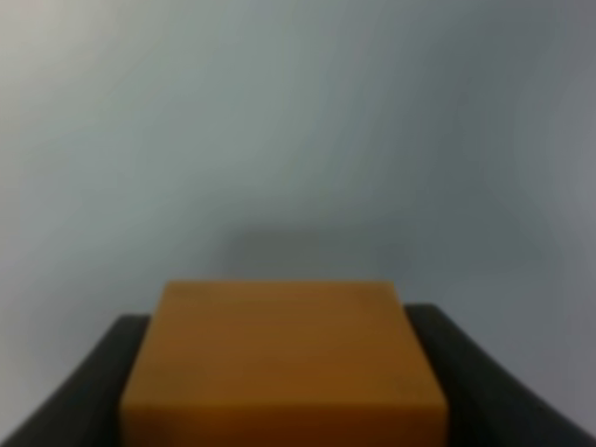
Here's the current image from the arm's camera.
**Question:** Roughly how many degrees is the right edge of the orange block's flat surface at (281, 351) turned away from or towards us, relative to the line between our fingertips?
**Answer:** 1° away from us

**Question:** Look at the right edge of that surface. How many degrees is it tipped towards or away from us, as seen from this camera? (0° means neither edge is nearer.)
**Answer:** 6° away from us

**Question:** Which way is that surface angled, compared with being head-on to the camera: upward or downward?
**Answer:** upward

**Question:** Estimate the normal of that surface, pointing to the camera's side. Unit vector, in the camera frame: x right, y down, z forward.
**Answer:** x=0.07, y=-0.92, z=-0.39

